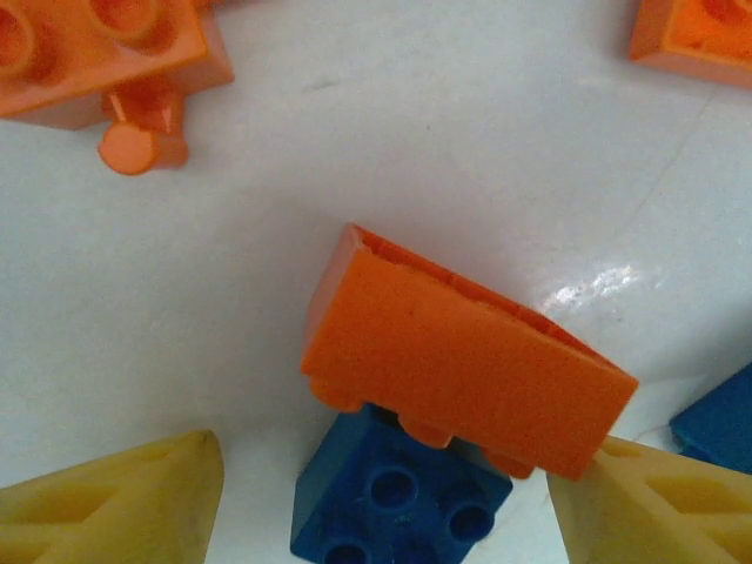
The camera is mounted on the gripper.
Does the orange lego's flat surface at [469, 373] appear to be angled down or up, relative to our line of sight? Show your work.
Normal (right, down, forward): [0.09, 0.25, -0.96]
Result: Down.
